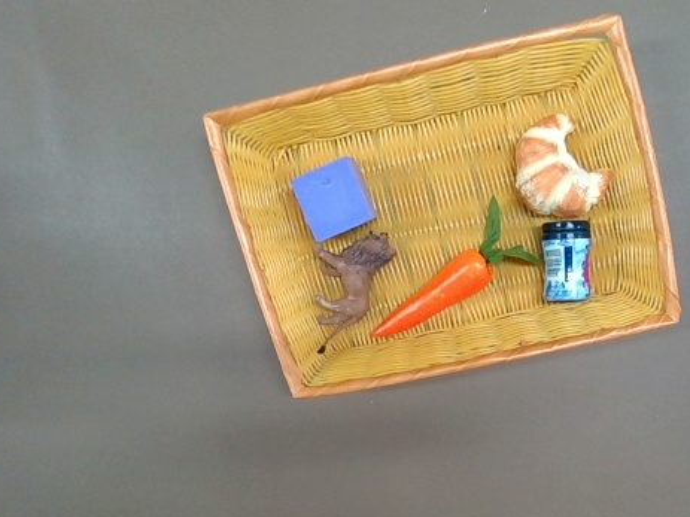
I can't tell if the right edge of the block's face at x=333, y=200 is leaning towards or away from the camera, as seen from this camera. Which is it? Towards.
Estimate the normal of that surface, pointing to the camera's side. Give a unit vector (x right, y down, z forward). [-0.17, 0.06, -0.98]
